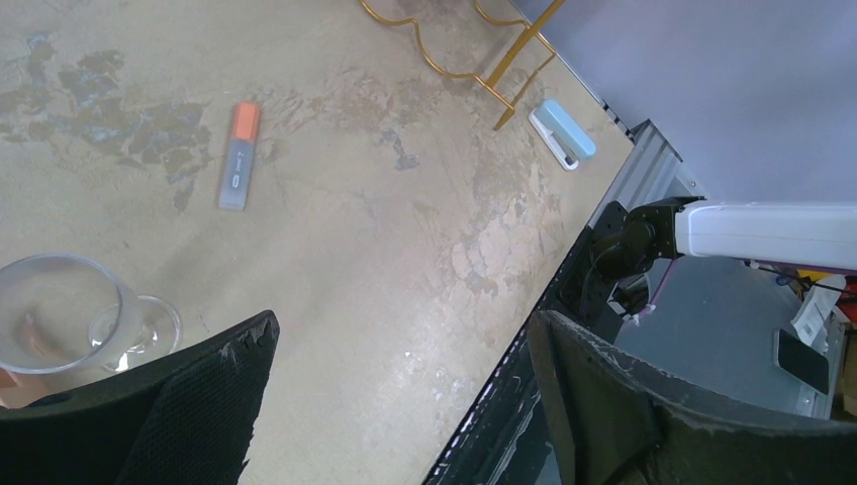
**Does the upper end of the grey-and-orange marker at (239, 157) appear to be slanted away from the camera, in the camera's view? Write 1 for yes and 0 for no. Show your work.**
Ends: upper (249, 102); lower (231, 210)
Axis, lower to upper (right, down, forward): x=0.06, y=-0.98, z=0.21
Result: 1

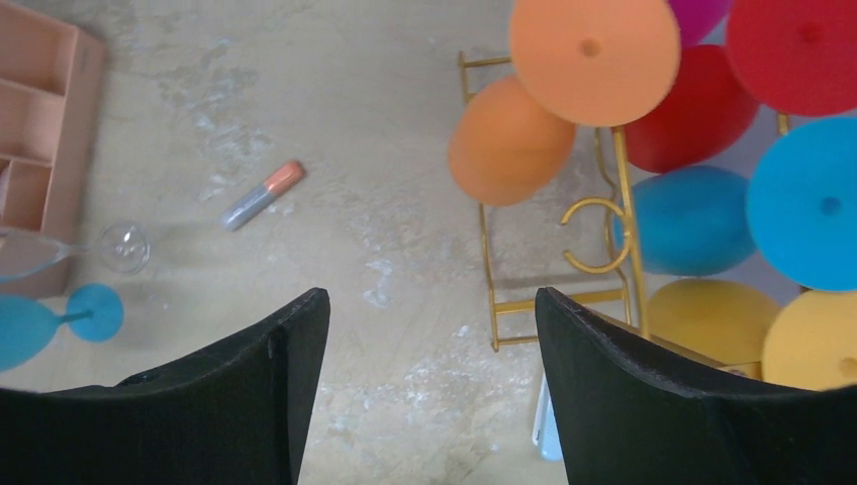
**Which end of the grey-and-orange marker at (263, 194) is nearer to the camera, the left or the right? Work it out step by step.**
Ends: left (224, 226); right (300, 163)
Axis, right to left (right, down, forward): x=-0.79, y=0.60, z=0.10
Result: The right end.

